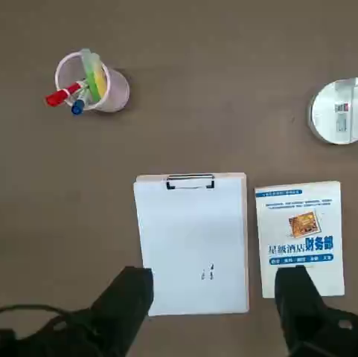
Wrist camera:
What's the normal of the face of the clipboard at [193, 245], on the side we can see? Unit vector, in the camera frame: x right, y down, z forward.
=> (-0.18, 0.17, -0.97)
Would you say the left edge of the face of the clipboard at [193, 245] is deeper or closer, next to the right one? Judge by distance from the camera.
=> deeper
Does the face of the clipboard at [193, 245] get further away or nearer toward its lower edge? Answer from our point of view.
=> further away
